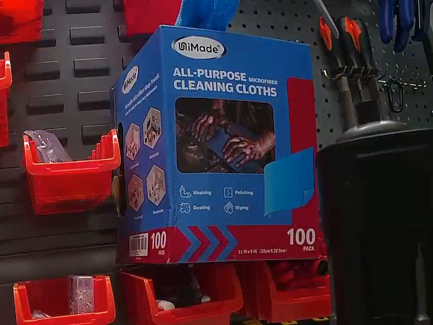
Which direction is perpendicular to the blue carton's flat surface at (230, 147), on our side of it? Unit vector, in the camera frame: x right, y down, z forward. [0.49, -0.19, -0.85]
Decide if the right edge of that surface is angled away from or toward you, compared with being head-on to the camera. Away.
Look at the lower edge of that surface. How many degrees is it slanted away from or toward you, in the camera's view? 14 degrees toward.
